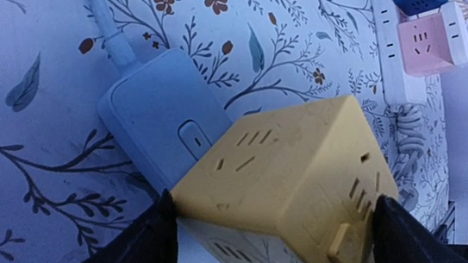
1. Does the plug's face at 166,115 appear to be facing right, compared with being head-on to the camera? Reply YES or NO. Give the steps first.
Normal (right, down, forward): (0.58, -0.07, -0.82)
Result: YES
